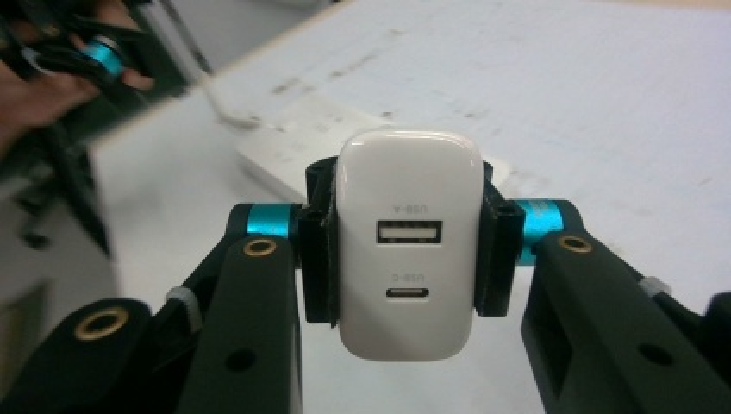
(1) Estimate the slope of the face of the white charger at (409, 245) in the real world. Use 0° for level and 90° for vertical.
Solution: 57°
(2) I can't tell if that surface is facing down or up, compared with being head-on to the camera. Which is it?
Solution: down
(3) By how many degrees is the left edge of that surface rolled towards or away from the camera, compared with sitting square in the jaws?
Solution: away by 3°
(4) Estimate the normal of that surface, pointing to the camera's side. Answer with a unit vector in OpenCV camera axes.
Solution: [-0.04, 0.21, -0.98]
